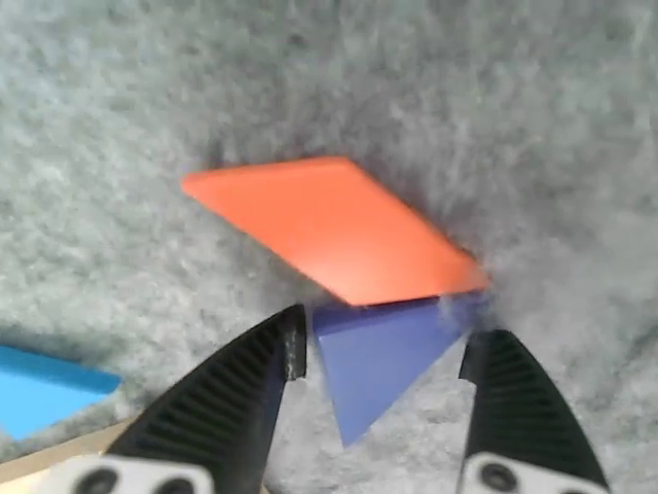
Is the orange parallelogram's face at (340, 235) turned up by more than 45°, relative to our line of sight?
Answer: no
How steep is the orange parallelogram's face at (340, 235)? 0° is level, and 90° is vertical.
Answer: 6°
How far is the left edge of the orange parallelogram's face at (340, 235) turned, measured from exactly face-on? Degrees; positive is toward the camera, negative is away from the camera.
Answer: 1
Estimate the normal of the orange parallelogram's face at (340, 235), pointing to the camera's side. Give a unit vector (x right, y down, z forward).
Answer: (0.00, 0.55, -0.84)
